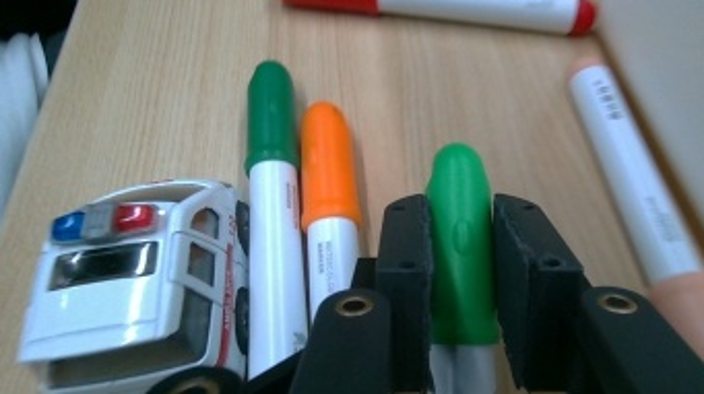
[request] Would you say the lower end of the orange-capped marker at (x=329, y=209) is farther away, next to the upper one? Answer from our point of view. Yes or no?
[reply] no
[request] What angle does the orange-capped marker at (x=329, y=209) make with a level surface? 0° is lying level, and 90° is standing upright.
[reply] 0°
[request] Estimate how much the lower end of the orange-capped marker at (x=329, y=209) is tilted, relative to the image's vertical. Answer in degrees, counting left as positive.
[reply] -3
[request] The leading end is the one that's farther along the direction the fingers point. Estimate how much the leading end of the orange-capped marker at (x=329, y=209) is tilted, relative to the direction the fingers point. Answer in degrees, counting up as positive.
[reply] 42
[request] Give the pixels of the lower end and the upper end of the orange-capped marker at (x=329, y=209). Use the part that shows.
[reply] (x=334, y=316) and (x=323, y=102)
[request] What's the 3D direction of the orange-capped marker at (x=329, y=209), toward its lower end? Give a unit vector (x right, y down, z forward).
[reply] [0.07, 0.85, -0.52]
